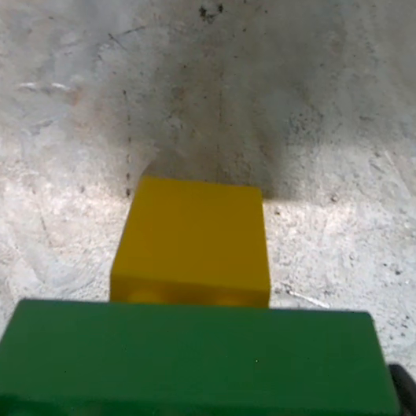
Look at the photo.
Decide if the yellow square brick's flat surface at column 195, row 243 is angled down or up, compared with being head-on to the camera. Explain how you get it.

Normal (right, down, forward): [0.09, -0.86, -0.50]
Result: up

